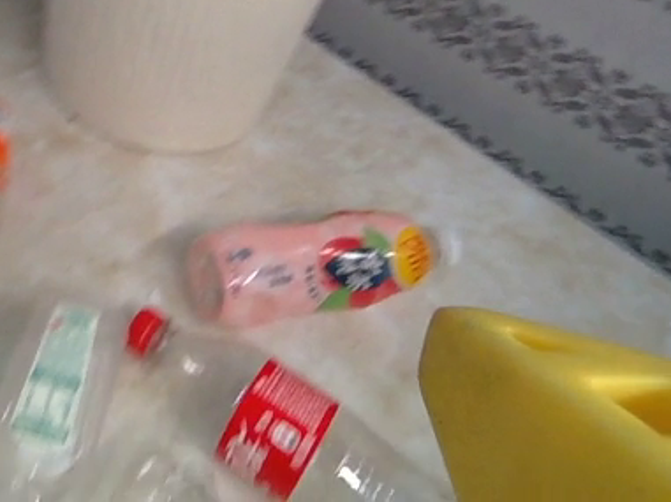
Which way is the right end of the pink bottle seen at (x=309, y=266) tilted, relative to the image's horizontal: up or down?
Up
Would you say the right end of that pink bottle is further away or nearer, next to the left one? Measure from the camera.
Further away
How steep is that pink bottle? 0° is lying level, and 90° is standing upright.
1°
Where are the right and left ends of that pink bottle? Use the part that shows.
(x=437, y=240) and (x=189, y=289)
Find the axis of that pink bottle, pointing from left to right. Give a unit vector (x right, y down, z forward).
[0.81, -0.19, 0.55]
